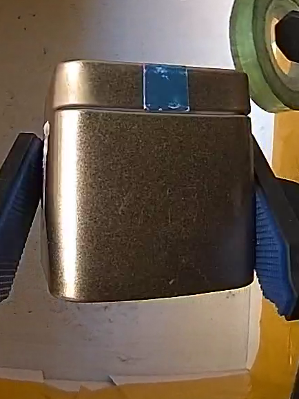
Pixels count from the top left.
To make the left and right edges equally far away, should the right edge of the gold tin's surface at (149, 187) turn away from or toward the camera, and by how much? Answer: Turn it toward the camera by 16°
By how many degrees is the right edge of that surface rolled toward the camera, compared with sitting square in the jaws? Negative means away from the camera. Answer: -13
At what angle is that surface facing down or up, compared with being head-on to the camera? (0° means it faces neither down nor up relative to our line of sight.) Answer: Down by 3°
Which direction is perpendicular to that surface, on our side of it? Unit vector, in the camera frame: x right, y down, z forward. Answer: [0.27, 0.07, -0.96]
